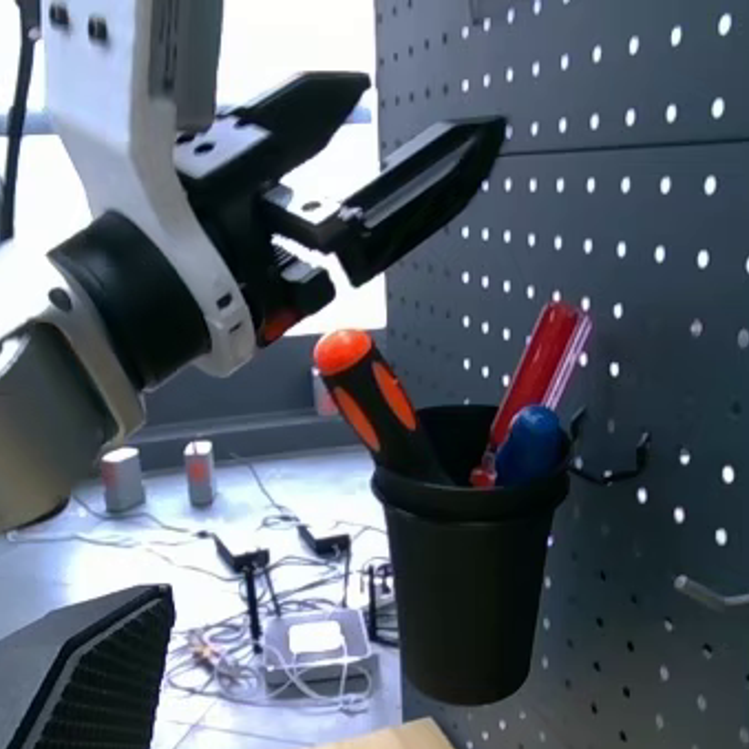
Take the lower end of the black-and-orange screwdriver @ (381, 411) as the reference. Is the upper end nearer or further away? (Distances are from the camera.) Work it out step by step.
Ends: upper (330, 332); lower (431, 489)
Axis, lower to upper (right, down, forward): [-0.48, -0.76, -0.43]
Result: Nearer.
